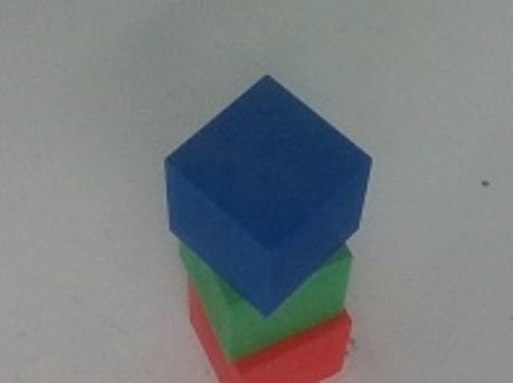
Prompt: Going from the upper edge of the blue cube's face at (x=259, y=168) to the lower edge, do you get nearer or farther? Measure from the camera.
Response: Nearer

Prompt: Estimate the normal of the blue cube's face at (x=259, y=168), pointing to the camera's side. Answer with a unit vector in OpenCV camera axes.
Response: [-0.01, -0.41, -0.91]

